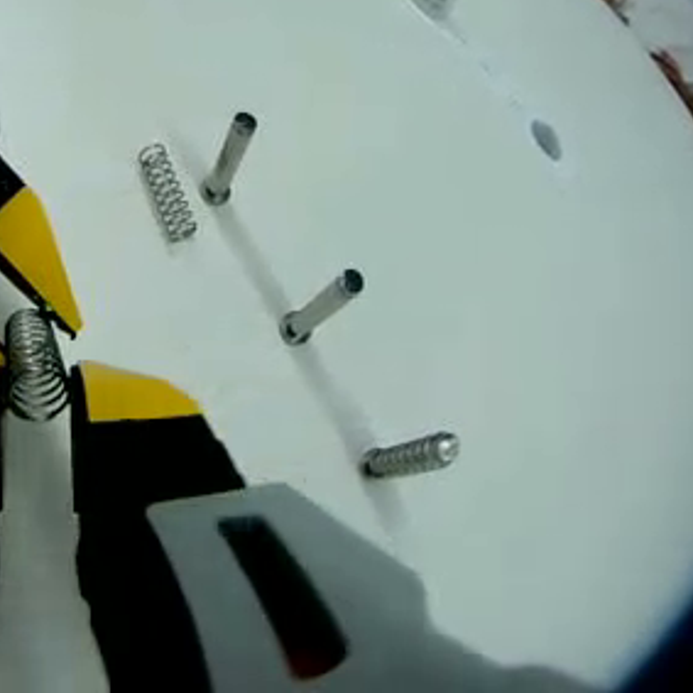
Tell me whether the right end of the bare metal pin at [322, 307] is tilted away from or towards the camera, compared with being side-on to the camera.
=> Towards the camera
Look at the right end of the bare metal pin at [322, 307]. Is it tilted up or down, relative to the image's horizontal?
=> Up
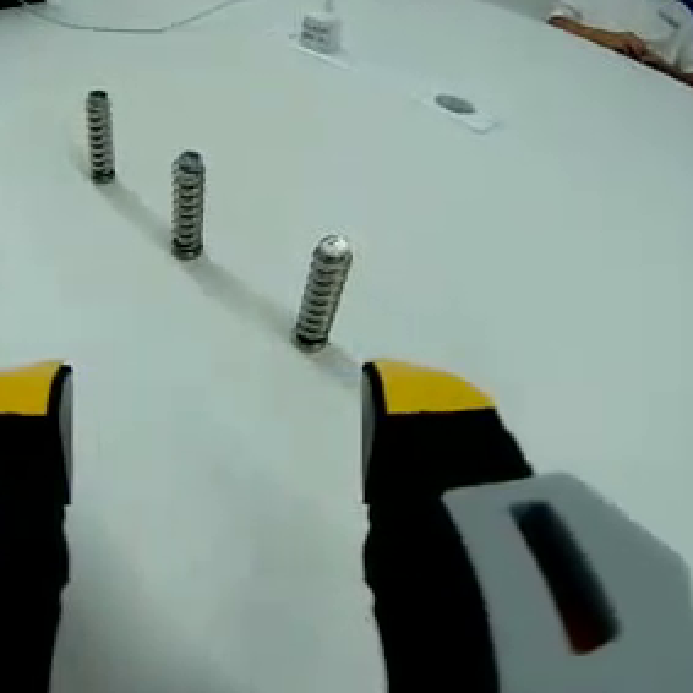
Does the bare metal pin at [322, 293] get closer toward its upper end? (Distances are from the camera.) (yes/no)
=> Yes
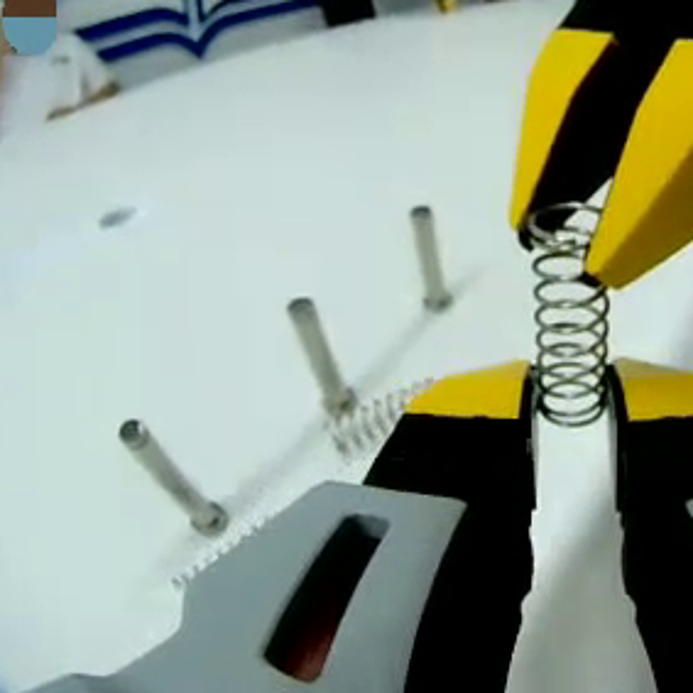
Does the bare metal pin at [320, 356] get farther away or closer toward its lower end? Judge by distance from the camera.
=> Farther away
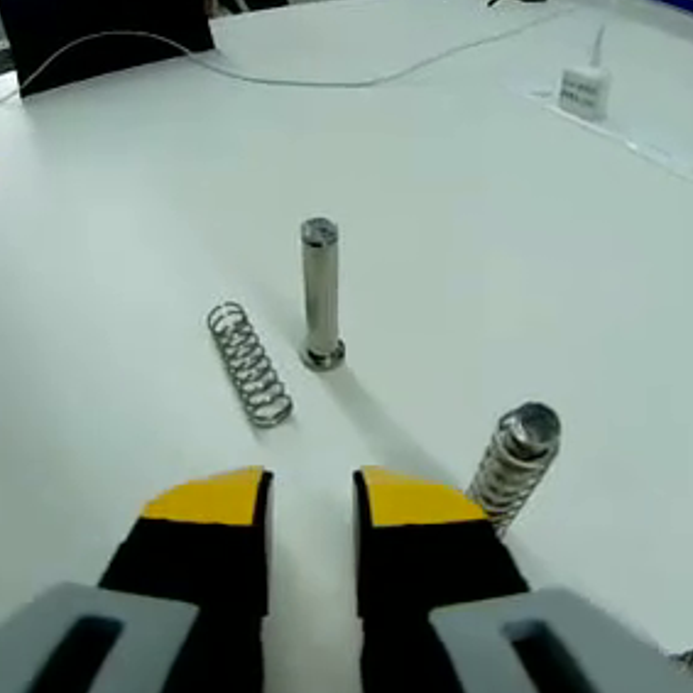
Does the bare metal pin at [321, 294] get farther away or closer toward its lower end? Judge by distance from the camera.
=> Farther away
